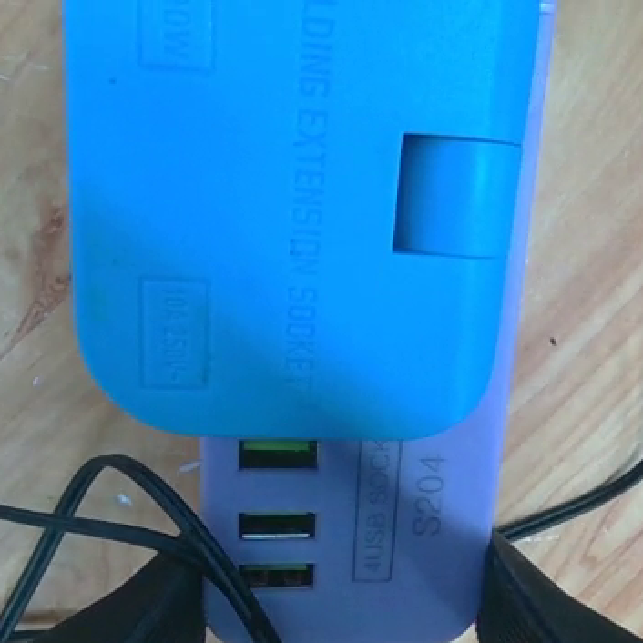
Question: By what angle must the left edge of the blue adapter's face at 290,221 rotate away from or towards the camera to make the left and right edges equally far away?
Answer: Turn it away from the camera by 5°

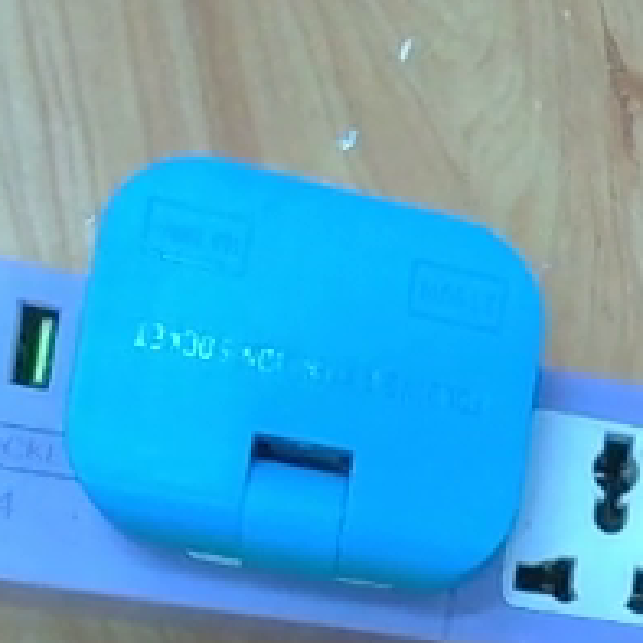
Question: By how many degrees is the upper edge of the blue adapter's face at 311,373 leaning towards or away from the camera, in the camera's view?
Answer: Away by 15°

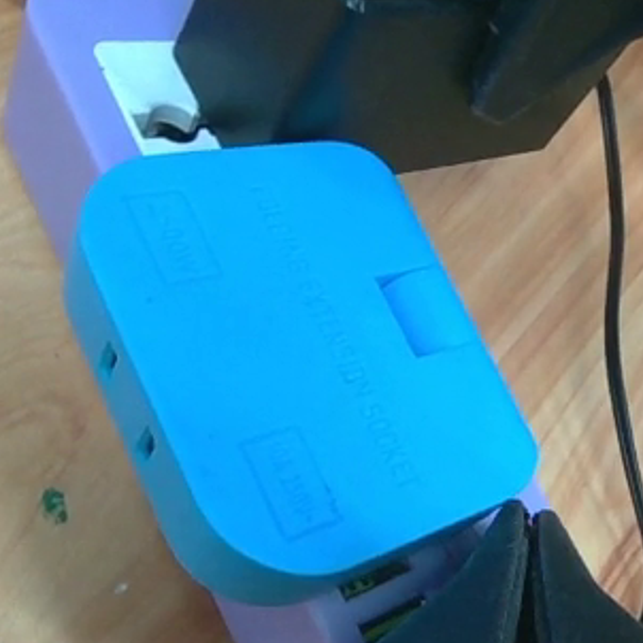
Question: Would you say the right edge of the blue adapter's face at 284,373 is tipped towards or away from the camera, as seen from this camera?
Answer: Away

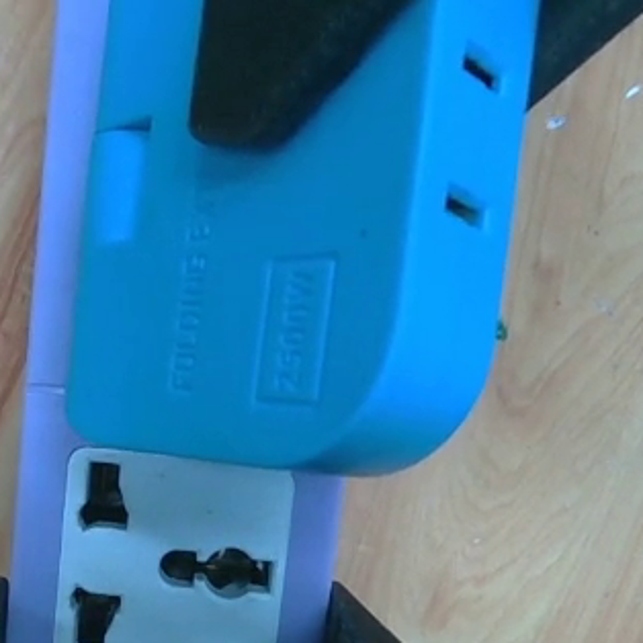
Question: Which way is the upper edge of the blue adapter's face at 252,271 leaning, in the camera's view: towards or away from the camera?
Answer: Away

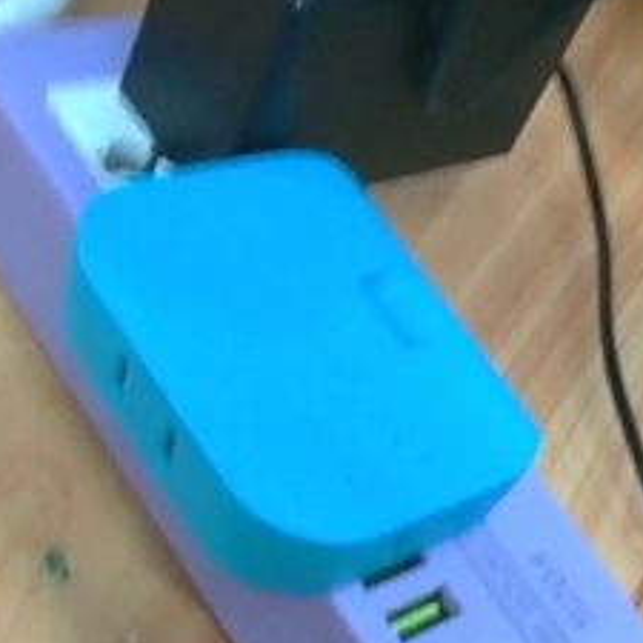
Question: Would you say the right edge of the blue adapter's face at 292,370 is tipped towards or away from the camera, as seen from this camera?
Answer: Away

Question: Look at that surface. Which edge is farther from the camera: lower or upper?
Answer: Upper

